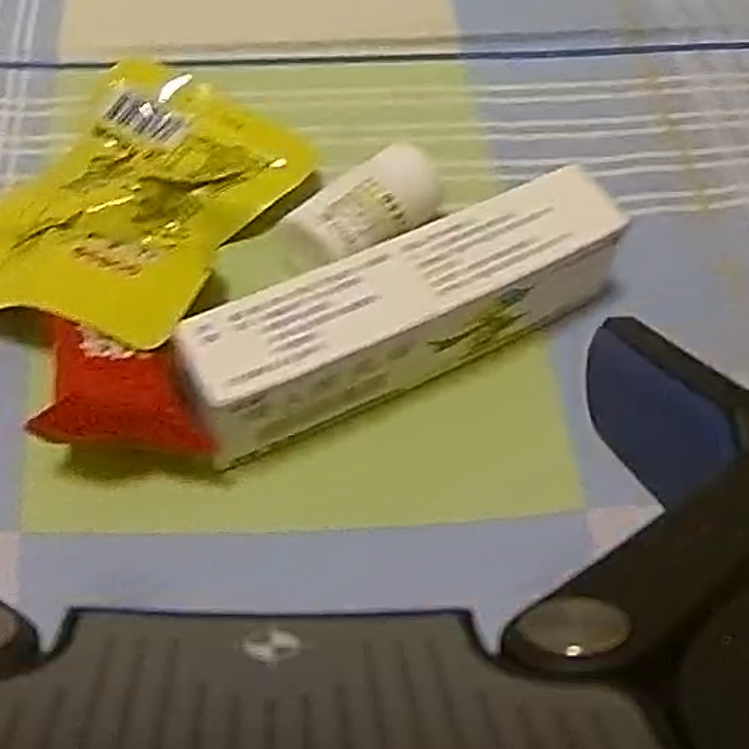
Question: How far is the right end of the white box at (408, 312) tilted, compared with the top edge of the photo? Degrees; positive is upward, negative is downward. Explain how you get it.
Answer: Ends: right (621, 213); left (190, 402)
Result: 24

